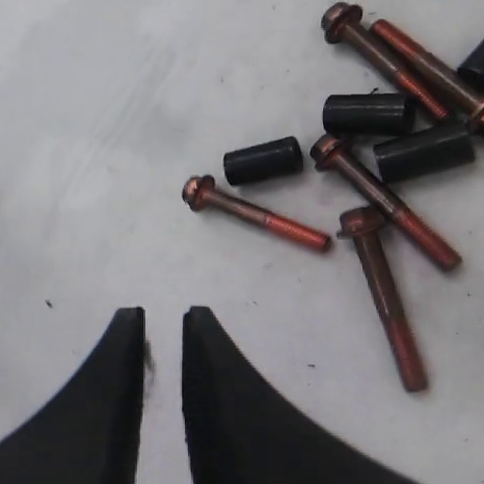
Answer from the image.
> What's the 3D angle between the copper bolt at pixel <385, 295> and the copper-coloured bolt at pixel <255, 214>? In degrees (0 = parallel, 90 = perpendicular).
48 deg
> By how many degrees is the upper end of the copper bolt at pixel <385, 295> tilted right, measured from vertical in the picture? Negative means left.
-19
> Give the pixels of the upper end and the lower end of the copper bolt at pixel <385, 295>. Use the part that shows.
<355, 209> and <419, 390>
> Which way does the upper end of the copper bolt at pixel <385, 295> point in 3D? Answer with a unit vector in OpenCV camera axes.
x=-0.24, y=-0.94, z=0.25
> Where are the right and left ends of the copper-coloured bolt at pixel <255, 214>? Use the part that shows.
<329, 247> and <185, 184>
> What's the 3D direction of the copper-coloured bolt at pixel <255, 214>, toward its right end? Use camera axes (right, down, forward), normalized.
x=0.82, y=0.39, z=-0.42
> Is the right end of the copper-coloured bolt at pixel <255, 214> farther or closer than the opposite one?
Closer
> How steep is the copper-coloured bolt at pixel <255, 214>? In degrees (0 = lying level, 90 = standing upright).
0 deg
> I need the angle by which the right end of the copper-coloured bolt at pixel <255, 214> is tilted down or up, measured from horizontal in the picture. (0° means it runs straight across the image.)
Down by 24 deg
